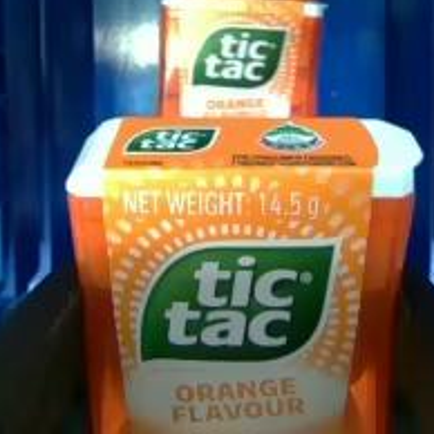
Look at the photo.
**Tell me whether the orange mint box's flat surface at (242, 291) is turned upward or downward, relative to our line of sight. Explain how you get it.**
Normal (right, down, forward): [-0.02, 0.46, -0.89]
Result: down

